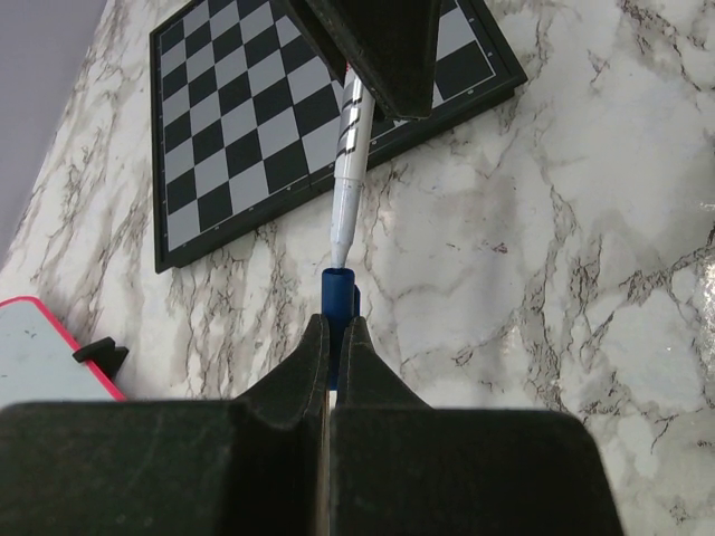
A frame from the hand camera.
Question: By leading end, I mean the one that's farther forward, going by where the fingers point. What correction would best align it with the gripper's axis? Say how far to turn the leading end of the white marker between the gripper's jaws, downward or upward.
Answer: Turn it 52 deg down

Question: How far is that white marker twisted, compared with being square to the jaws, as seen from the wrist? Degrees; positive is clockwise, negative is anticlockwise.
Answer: 10

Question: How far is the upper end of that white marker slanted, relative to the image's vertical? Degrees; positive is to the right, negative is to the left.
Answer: 7

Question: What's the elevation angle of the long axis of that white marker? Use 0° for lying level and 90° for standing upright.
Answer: 24 deg

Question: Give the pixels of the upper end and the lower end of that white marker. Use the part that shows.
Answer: (362, 69) and (338, 268)

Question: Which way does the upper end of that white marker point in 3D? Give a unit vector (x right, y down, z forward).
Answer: [0.13, -0.97, -0.20]

